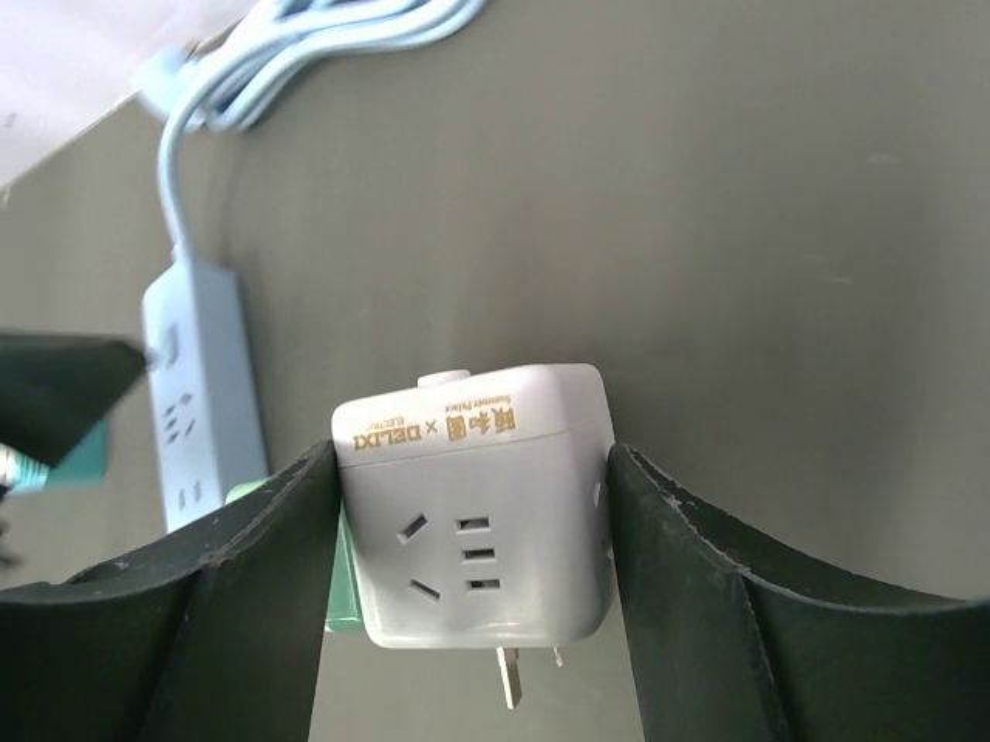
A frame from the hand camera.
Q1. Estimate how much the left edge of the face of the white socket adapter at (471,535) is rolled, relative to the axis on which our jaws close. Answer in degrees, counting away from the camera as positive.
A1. 19

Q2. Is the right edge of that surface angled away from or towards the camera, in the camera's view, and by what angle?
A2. 21° towards.

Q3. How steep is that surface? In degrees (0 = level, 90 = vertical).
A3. 21°.

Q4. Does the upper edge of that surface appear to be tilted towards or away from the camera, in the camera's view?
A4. Towards.

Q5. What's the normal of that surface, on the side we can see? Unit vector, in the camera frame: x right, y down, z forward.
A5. (-0.31, 0.09, -0.95)

